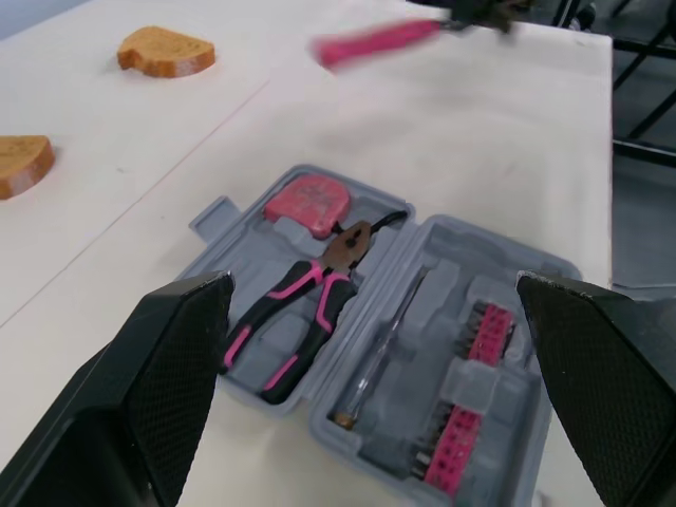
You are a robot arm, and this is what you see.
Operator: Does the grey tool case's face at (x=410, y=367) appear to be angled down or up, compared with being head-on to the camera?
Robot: Up.
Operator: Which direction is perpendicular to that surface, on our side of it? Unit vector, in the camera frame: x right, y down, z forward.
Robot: x=0.02, y=-0.62, z=-0.78
